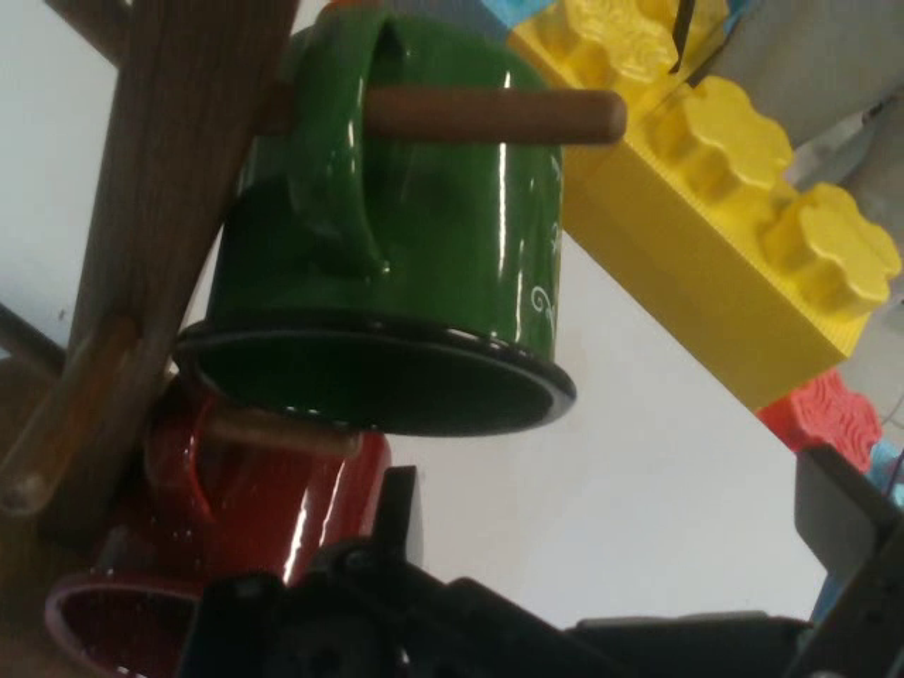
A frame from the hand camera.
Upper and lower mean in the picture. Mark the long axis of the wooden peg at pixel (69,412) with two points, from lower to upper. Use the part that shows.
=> (8,512) and (128,318)
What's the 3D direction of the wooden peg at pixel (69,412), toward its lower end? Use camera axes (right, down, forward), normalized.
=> x=0.09, y=0.43, z=-0.90
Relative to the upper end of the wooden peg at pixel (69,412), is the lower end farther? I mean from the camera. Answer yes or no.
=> No
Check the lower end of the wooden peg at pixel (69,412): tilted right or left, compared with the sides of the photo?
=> Left
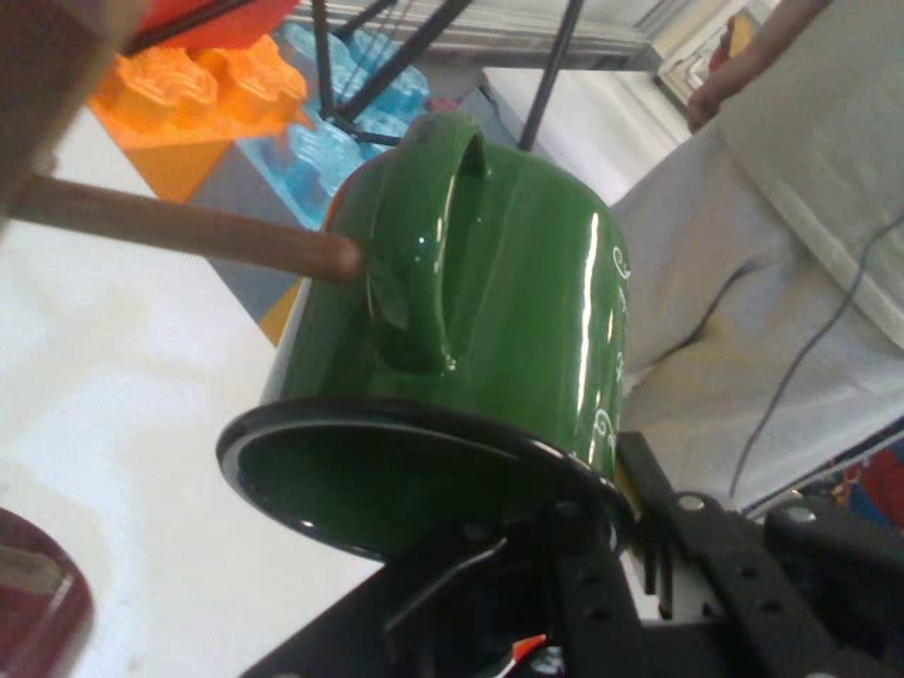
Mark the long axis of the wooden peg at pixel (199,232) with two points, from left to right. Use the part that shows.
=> (15,193) and (361,267)
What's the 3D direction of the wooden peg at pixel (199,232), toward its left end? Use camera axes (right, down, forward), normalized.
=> x=-0.97, y=-0.20, z=-0.10
